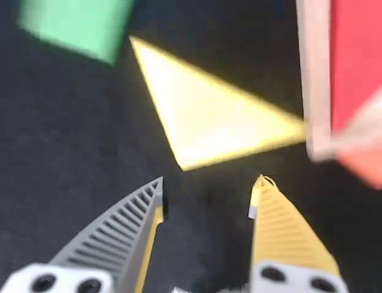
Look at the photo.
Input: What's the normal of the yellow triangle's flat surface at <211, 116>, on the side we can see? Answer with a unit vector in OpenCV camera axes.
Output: (0.03, 0.43, -0.90)
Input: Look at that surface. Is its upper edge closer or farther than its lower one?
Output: Closer
